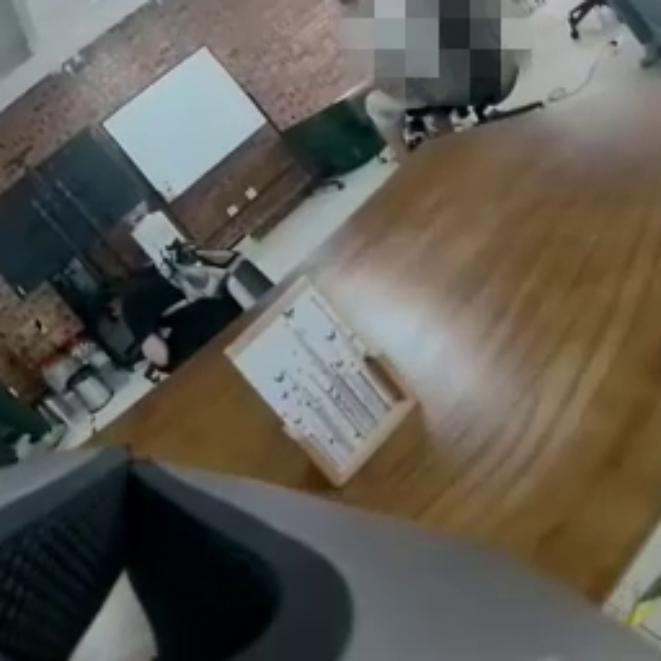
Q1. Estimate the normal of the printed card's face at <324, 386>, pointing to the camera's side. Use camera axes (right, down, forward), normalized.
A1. [0.41, 0.01, -0.91]

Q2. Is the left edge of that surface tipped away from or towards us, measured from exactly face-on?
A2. towards

